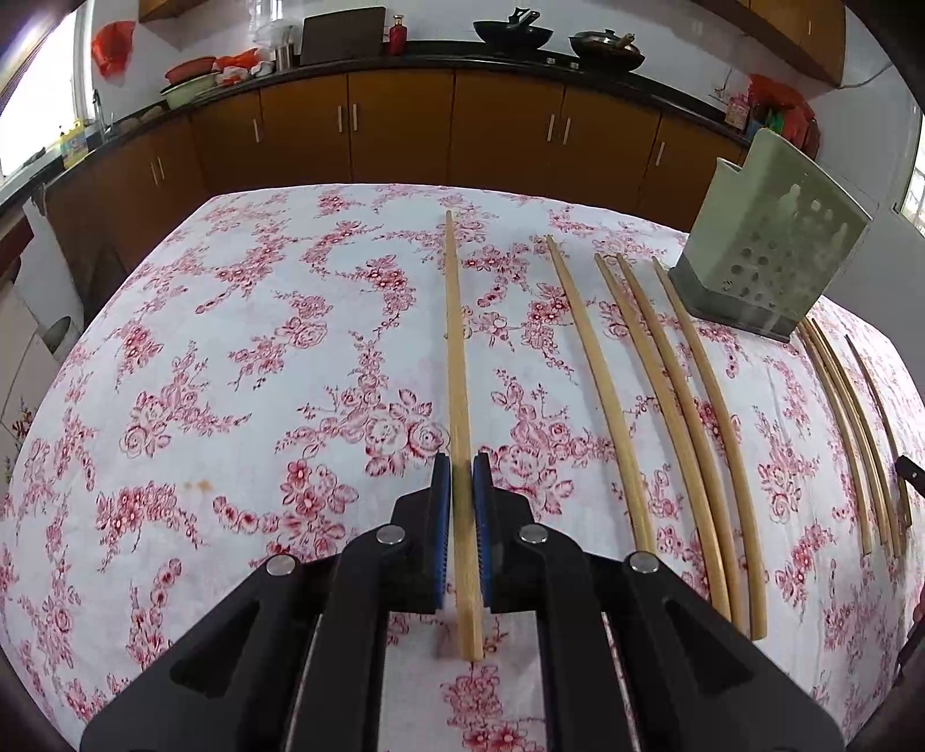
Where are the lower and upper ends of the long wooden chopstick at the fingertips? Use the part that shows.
x=471, y=662 and x=449, y=210

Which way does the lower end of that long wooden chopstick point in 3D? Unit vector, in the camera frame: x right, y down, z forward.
[0.05, 0.78, -0.63]

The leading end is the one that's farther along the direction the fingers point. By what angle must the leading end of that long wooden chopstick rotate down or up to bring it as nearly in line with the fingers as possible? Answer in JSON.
{"turn": "down", "degrees": 36}

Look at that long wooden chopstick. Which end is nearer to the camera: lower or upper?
lower

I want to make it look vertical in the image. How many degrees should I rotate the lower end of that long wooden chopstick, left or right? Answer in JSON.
{"turn": "left", "degrees": 3}

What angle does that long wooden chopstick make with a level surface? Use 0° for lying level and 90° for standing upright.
1 degree

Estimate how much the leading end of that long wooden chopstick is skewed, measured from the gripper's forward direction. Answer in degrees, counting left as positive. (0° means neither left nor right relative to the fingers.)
3

